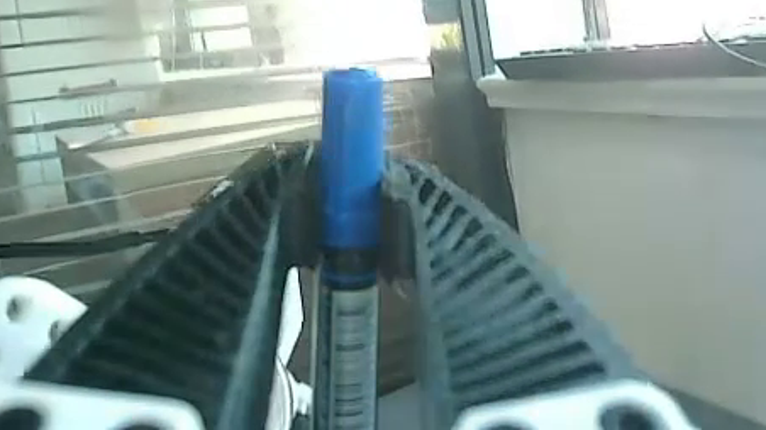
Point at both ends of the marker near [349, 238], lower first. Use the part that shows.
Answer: [342, 429] and [356, 69]
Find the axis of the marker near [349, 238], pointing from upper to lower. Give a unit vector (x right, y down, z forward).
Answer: x=-0.04, y=0.96, z=0.28
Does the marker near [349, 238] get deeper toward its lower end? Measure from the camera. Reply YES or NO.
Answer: YES
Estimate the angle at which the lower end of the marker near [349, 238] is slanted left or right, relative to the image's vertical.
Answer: Left by 2 deg.
